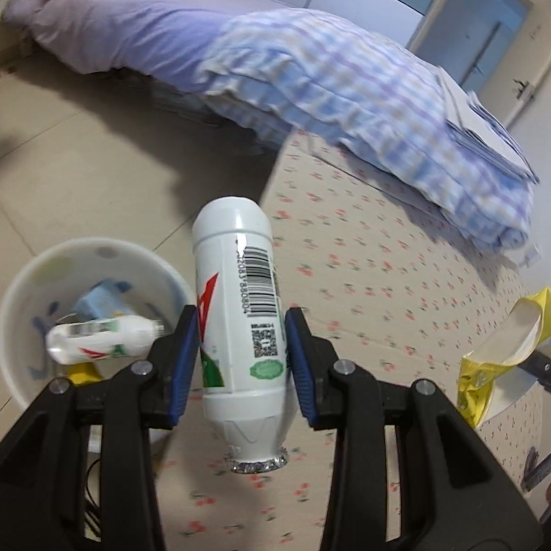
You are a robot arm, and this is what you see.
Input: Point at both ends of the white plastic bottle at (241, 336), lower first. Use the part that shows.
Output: (253, 473) and (229, 197)
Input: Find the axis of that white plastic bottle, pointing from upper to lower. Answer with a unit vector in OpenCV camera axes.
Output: [0.13, 0.95, -0.29]
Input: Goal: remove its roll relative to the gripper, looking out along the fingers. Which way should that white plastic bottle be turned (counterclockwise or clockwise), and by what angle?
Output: Turn it 6 degrees clockwise.
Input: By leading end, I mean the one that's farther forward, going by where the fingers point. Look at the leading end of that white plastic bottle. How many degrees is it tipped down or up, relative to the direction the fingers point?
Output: 51 degrees up.
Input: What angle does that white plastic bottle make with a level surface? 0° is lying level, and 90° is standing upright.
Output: 8 degrees.
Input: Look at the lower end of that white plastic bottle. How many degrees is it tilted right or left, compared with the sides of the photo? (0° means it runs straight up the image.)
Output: 5 degrees right.
